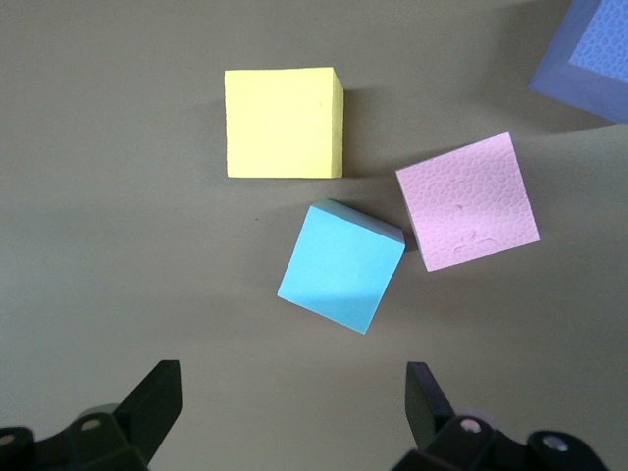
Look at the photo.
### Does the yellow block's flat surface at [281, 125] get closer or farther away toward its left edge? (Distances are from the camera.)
Farther away

